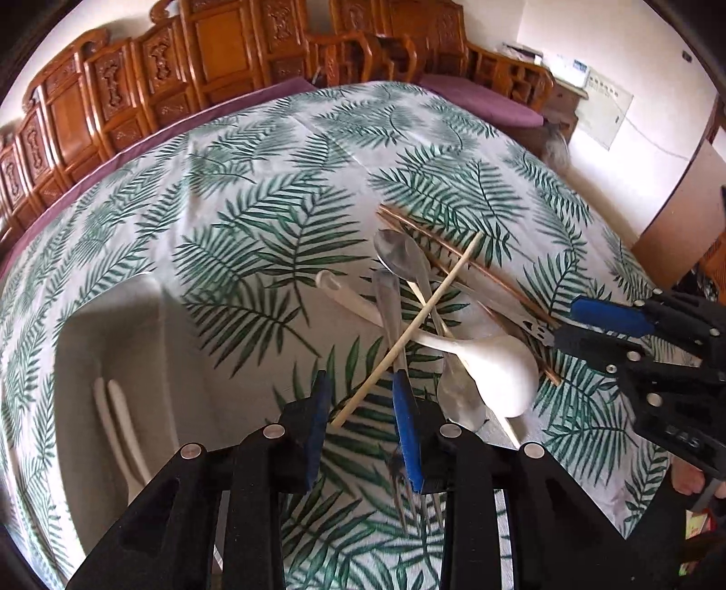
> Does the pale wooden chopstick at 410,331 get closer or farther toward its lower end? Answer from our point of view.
closer
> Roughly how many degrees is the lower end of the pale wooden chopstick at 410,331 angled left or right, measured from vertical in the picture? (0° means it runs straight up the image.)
38° left
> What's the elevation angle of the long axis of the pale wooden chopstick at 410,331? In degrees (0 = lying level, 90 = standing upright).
3°
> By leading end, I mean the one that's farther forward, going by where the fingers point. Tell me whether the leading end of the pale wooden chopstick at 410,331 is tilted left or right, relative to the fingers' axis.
right
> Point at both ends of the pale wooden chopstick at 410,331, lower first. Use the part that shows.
333,426 and 481,232
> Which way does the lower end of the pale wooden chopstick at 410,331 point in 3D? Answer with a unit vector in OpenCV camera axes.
x=-0.63, y=0.68, z=-0.38
